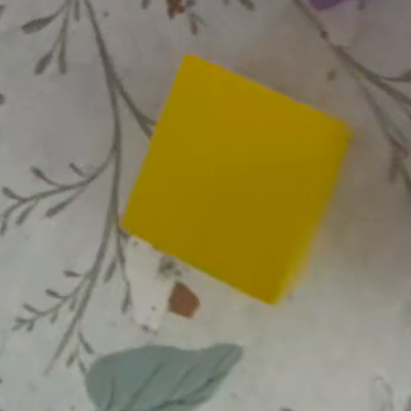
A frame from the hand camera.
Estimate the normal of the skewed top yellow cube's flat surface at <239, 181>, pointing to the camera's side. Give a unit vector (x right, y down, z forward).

x=-0.28, y=0.05, z=-0.96

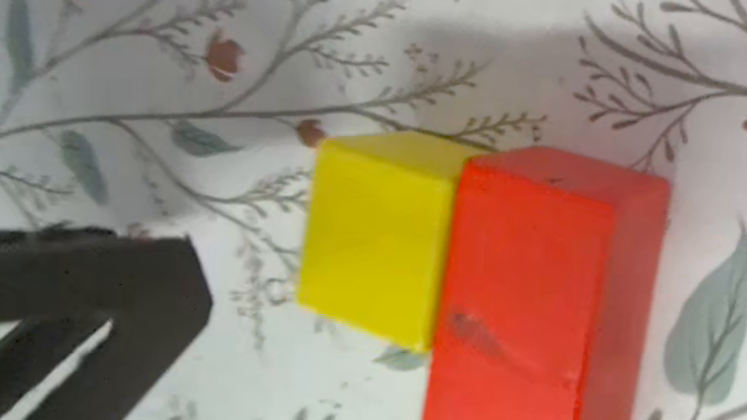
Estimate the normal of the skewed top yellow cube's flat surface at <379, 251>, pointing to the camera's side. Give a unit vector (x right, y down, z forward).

x=-0.64, y=0.12, z=-0.76

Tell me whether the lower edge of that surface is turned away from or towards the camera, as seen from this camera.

Away.

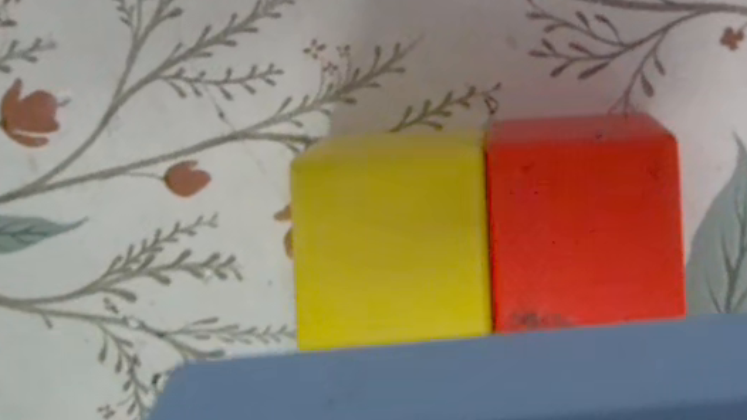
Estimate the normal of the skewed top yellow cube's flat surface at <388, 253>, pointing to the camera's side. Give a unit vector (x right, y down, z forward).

x=-0.16, y=0.17, z=-0.97

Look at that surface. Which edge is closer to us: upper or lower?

Upper.

